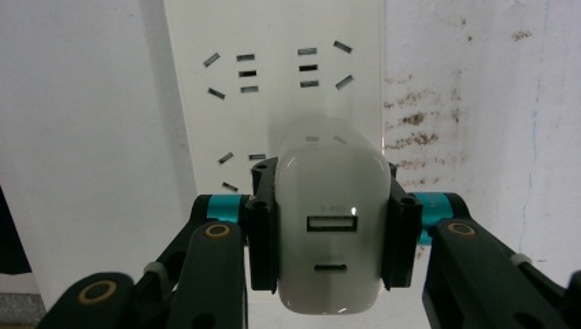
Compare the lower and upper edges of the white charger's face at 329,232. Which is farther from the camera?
The lower edge
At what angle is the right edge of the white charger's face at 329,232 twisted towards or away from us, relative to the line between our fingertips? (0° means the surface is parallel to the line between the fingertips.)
1 degree towards us
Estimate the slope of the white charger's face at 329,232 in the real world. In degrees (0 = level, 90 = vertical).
3 degrees
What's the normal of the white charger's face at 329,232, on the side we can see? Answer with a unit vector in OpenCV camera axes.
x=-0.01, y=0.27, z=-0.96
